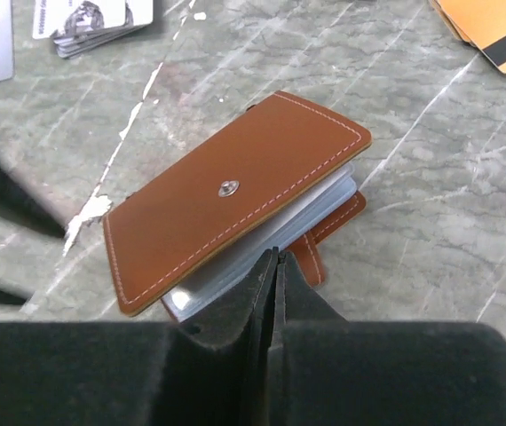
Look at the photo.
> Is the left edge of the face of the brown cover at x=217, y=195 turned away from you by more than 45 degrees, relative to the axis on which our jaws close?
Nope.
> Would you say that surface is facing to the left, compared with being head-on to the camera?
Yep.
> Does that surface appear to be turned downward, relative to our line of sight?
Nope.
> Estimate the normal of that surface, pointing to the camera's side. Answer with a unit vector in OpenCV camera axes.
x=-0.42, y=-0.67, z=-0.62
